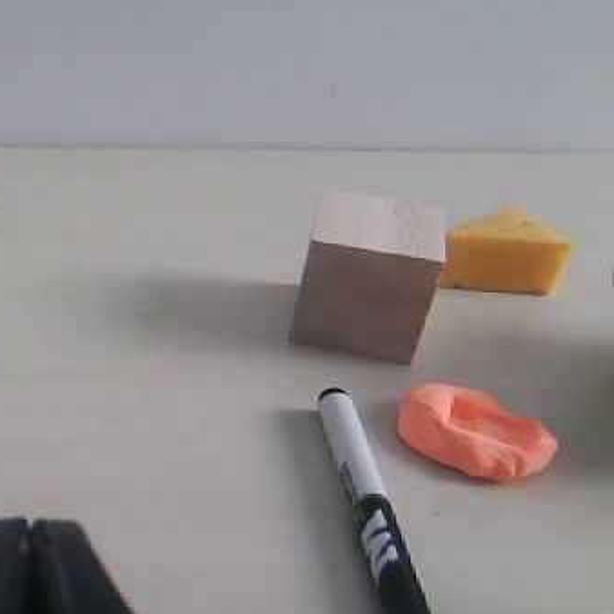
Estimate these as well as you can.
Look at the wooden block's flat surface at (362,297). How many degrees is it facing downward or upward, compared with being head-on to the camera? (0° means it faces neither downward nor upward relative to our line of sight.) 31 degrees down.
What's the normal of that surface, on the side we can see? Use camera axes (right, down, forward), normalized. x=-0.09, y=0.52, z=-0.85
